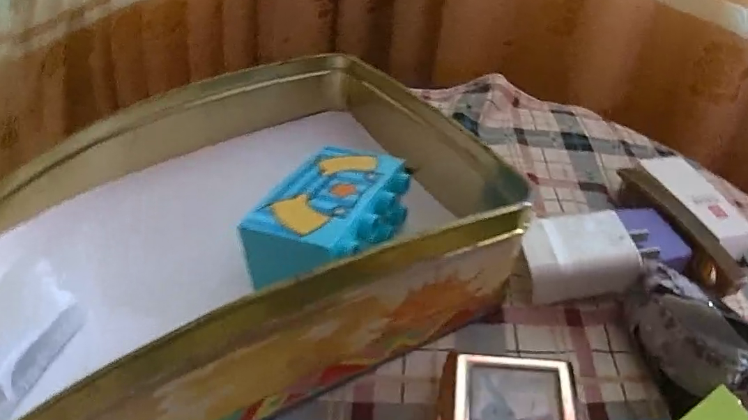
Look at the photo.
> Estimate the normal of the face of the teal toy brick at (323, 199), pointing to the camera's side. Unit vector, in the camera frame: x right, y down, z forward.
(0.01, -0.82, -0.58)
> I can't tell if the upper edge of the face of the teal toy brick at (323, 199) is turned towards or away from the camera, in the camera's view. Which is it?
Away
